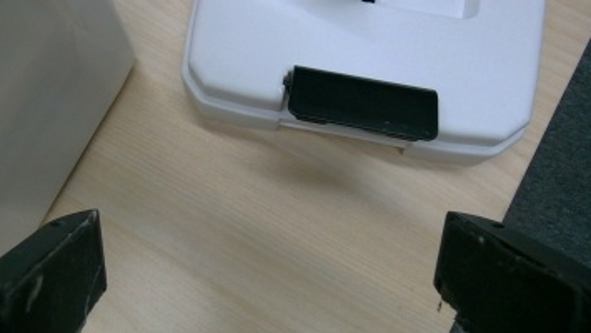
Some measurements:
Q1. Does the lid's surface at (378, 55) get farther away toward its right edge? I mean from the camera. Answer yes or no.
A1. Yes

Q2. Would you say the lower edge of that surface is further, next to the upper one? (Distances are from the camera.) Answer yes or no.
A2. No

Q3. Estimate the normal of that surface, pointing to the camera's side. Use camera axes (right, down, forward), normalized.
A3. x=0.13, y=-0.23, z=-0.96

